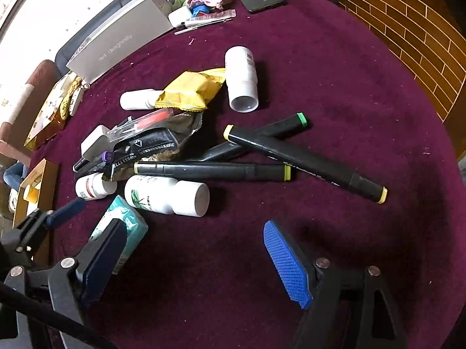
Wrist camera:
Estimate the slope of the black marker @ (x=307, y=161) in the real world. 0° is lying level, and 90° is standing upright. 7 degrees
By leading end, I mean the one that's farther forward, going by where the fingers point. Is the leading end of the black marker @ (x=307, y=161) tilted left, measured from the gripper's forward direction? yes
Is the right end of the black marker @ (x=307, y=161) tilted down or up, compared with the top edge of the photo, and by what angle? down by 23 degrees
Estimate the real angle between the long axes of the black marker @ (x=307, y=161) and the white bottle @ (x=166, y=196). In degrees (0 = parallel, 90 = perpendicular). 18 degrees
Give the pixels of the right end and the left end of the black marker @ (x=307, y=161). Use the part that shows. (x=385, y=199) and (x=224, y=129)
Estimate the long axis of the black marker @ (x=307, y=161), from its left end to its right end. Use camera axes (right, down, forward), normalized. x=0.87, y=0.39, z=-0.31
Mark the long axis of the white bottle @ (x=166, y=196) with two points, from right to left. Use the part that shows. (x=208, y=204) and (x=124, y=188)
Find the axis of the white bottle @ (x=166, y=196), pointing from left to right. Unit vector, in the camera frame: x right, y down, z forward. x=0.97, y=0.11, z=-0.20
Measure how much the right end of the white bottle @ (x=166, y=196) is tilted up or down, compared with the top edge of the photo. down by 11 degrees
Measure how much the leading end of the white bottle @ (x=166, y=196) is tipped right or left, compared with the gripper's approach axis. left by 66 degrees
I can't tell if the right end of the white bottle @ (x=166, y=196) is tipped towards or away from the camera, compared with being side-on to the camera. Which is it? towards
